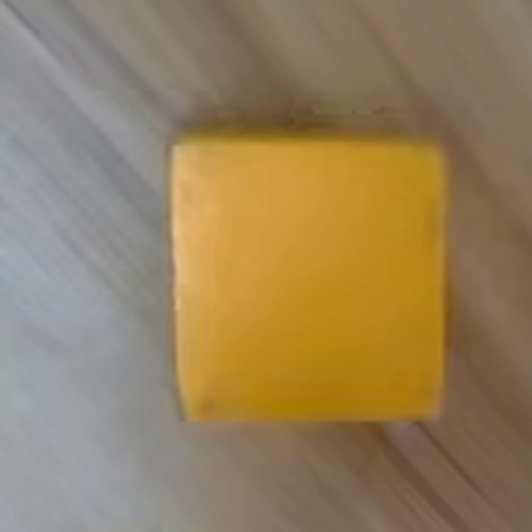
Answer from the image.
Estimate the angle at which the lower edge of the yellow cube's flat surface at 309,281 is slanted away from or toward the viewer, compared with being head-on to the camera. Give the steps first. Normal (right, down, forward): (0.01, 0.13, -0.99)
Result: away by 8°
